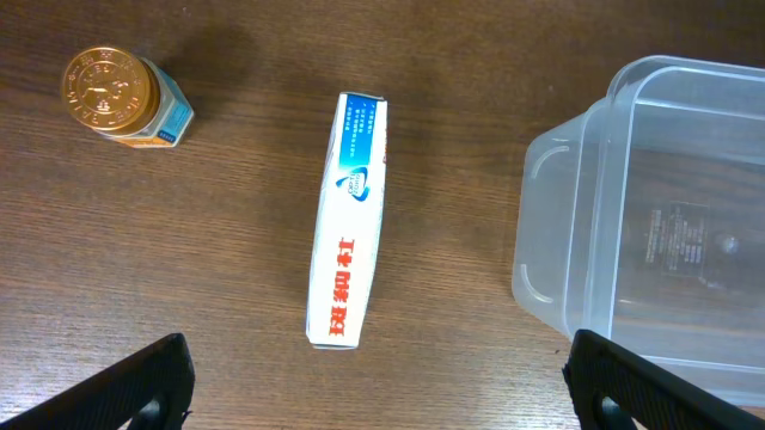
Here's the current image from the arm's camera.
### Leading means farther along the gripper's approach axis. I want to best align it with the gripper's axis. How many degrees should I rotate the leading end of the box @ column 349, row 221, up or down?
turn it down by 65 degrees

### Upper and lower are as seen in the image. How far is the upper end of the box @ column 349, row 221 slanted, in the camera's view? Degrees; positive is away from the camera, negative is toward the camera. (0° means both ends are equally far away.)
-3

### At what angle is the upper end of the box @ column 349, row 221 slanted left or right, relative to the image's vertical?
right by 8 degrees

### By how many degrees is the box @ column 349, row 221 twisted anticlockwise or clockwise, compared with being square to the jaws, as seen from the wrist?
clockwise by 8 degrees

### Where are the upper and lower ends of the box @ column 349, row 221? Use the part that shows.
column 367, row 95 and column 332, row 349

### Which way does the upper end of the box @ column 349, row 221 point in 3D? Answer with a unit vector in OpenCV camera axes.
x=0.14, y=-0.99, z=-0.01

